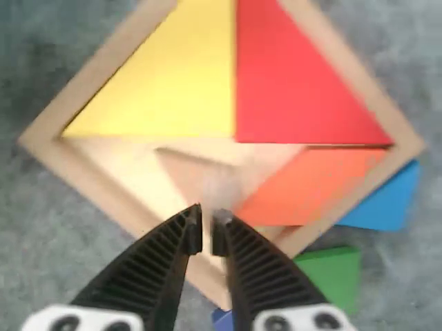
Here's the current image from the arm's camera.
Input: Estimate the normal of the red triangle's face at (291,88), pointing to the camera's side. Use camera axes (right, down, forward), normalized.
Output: x=0.06, y=0.26, z=-0.96
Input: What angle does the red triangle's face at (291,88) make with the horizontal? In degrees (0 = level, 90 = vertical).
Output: 2°
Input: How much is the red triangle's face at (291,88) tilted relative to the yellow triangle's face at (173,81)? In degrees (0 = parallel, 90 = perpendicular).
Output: 1°
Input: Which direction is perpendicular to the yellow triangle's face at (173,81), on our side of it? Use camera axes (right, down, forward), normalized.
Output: x=0.05, y=0.27, z=-0.96
